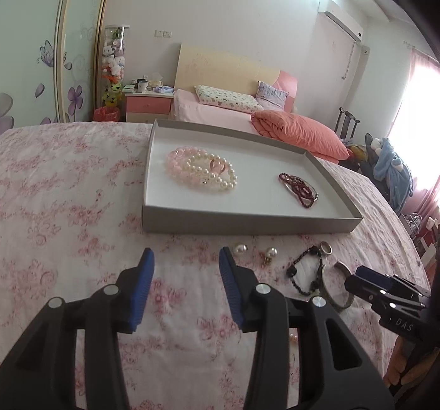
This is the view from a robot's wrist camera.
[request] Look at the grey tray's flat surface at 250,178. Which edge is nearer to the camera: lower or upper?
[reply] the lower edge
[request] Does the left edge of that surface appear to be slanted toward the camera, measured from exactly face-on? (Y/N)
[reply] Y
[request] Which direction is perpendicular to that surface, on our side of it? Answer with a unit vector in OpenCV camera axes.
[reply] [0.29, -0.69, -0.66]
